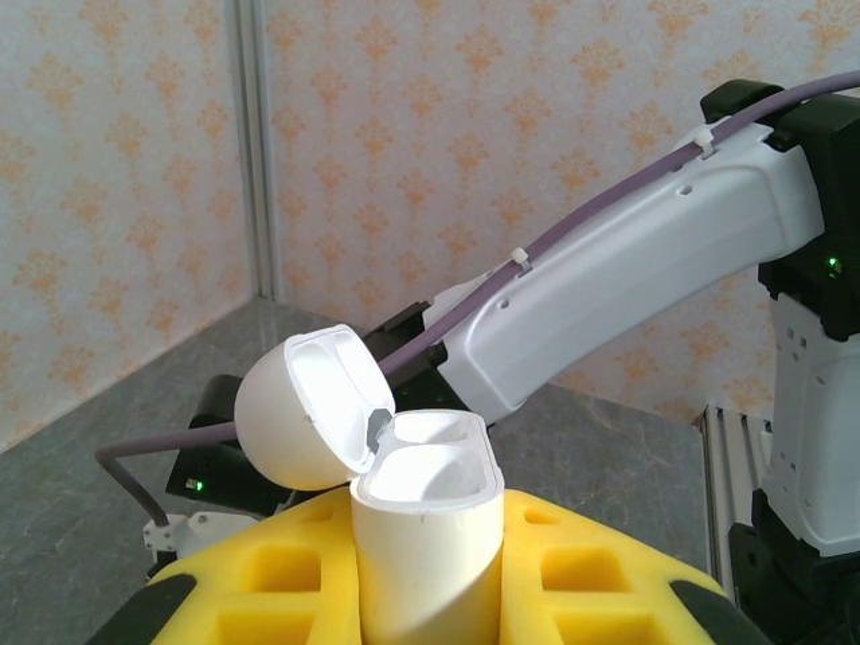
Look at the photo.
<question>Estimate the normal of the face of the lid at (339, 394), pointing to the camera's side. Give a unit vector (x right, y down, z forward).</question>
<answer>x=0.87, y=-0.47, z=-0.12</answer>
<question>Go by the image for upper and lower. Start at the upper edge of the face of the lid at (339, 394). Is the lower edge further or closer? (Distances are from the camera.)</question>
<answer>closer</answer>
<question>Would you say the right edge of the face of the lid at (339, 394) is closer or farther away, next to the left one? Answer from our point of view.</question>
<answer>farther away</answer>
